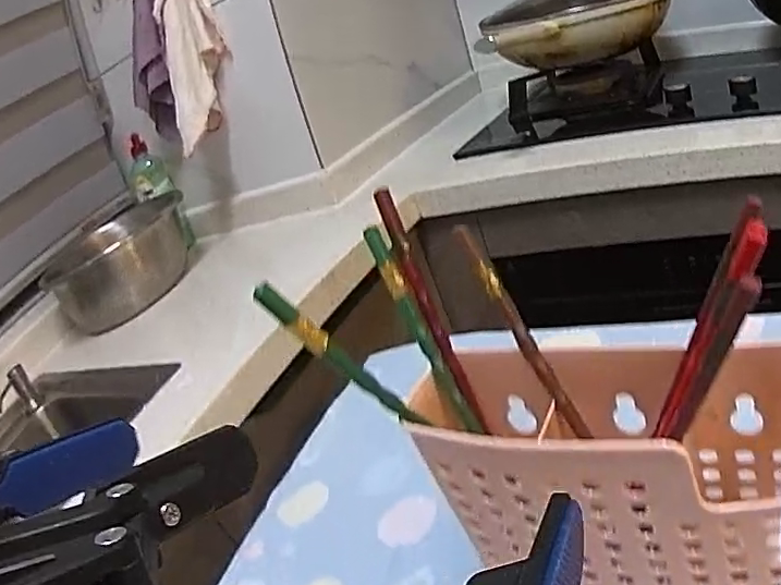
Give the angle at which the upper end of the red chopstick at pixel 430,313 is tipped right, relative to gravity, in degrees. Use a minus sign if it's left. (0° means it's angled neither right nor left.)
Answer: -3
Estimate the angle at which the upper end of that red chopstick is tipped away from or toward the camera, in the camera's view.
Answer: 3 degrees toward
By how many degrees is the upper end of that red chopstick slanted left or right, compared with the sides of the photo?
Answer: 24 degrees left
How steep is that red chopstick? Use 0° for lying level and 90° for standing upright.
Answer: 66 degrees
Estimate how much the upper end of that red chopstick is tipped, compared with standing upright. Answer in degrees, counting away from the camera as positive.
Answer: 24
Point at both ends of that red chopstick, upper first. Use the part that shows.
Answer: 379,189 and 488,435
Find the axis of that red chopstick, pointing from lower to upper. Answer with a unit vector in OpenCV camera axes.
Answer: x=-0.42, y=-0.91, z=0.00
